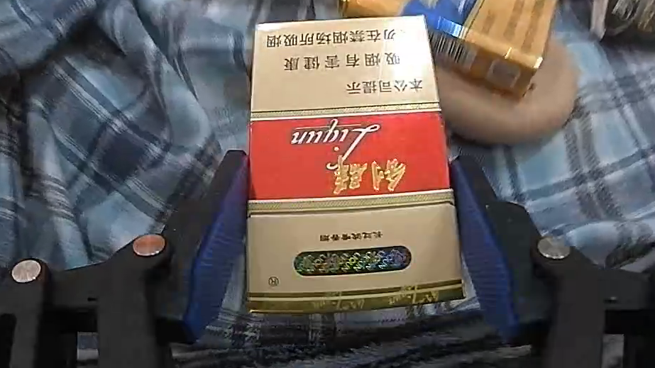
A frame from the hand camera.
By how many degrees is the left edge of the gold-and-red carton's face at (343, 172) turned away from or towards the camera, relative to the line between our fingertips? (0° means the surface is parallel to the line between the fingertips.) Away by 2 degrees
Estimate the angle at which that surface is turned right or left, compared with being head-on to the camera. Left by 2 degrees
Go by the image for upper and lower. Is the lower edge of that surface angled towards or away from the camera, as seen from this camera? Towards
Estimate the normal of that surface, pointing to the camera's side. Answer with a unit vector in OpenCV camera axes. [-0.07, -0.22, -0.97]
